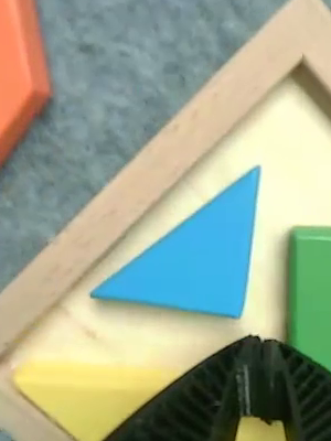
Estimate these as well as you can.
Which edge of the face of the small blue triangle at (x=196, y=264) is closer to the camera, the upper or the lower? Upper
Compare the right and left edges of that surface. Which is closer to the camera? Right
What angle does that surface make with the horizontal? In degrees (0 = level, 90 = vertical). 3 deg
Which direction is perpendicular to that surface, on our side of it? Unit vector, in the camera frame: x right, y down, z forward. x=-0.23, y=0.14, z=-0.96
